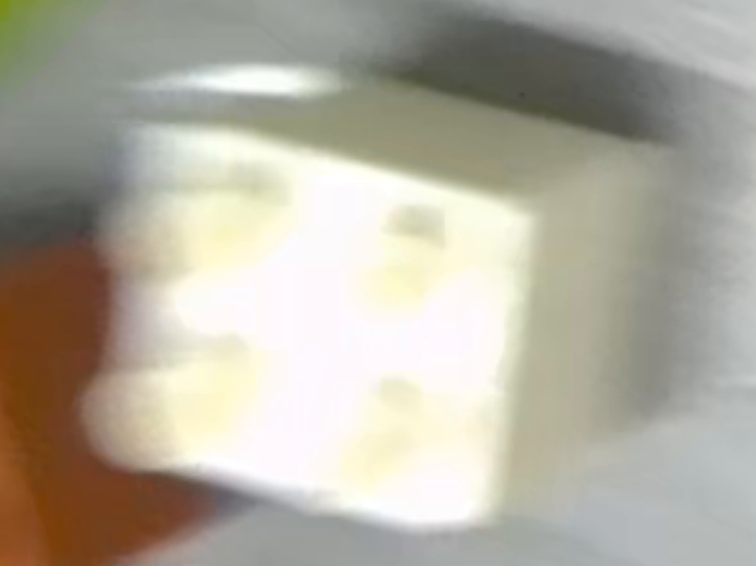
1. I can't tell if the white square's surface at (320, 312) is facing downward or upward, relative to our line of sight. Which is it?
Down.
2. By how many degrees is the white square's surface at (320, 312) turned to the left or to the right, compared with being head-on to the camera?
Left by 42 deg.
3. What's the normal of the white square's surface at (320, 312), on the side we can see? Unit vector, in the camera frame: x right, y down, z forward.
(-0.64, 0.21, -0.74)
